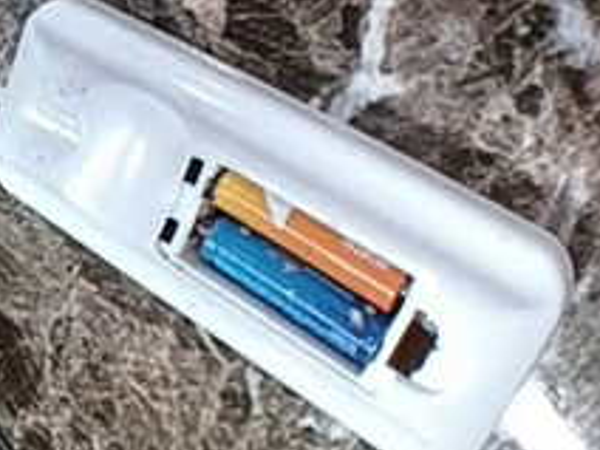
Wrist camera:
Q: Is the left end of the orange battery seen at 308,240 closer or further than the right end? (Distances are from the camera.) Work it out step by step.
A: Ends: left 215,185; right 401,297
Axis, right to left (right, down, forward): (-0.84, -0.49, 0.25)
Result: Further
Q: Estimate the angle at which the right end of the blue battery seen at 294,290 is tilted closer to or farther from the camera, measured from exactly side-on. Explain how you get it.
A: Ends: right 381,346; left 208,235
Axis, left to right (right, down, forward): (0.83, 0.48, -0.29)
Result: 16° closer to the camera
